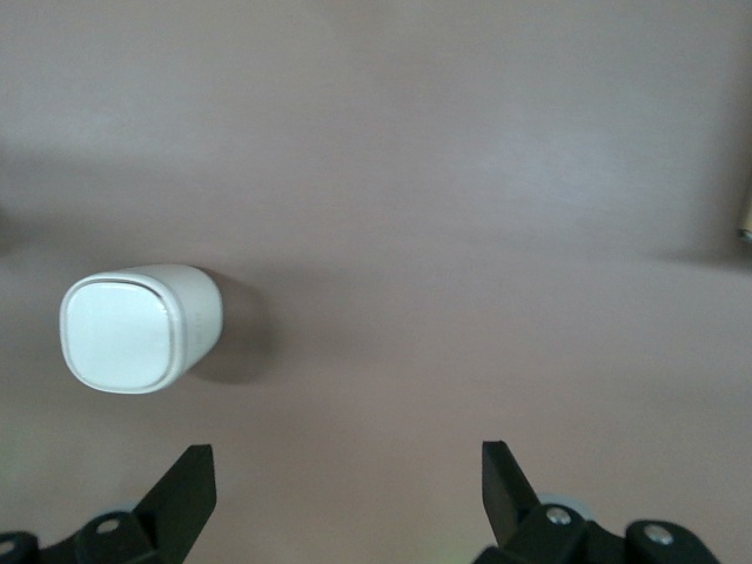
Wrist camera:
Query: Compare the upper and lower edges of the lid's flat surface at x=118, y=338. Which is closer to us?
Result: the upper edge
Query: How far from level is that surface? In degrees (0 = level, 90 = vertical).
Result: 0°
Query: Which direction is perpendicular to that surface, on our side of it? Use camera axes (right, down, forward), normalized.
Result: x=-0.06, y=0.17, z=-0.98
